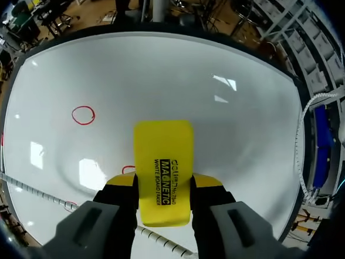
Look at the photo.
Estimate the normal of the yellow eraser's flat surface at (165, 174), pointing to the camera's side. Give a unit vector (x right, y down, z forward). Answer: (0.08, -0.07, -0.99)
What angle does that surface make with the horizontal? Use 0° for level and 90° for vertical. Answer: 4°
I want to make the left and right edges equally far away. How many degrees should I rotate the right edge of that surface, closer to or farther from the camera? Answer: turn it closer to the camera by 1°
